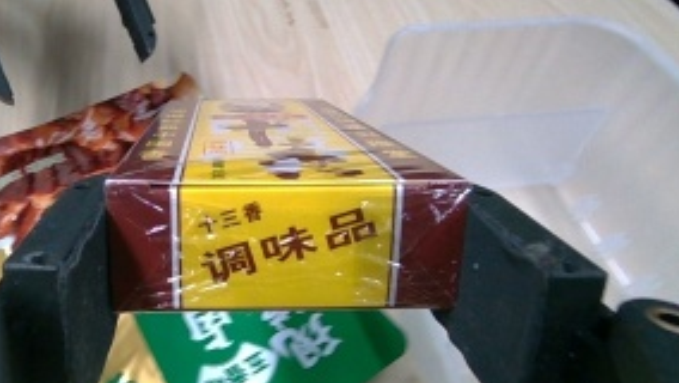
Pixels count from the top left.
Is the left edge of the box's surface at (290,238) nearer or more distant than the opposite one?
Nearer
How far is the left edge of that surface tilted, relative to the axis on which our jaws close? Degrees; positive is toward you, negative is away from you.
1
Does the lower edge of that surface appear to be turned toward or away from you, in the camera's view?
Away
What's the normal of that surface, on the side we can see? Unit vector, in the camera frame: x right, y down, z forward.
x=0.23, y=0.26, z=-0.94
